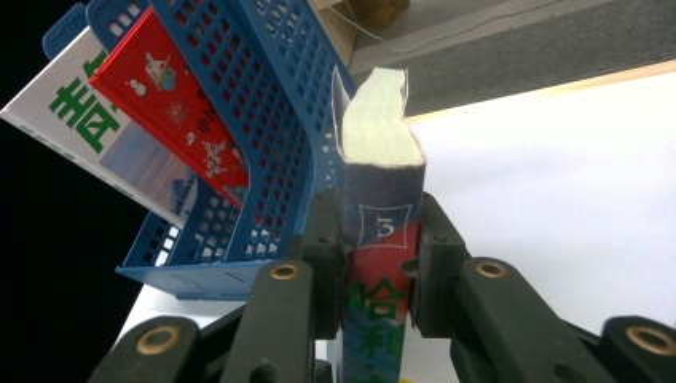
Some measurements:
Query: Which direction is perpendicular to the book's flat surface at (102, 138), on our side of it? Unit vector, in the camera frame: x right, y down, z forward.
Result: (0.84, -0.09, -0.53)
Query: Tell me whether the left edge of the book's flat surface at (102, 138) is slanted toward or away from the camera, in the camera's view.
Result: toward
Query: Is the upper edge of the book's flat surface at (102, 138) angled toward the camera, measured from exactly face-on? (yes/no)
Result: no
